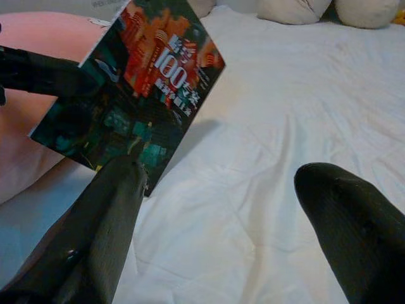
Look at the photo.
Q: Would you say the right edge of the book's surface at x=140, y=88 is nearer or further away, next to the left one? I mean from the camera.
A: further away
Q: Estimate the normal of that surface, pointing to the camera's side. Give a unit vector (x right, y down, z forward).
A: [0.67, 0.29, -0.68]
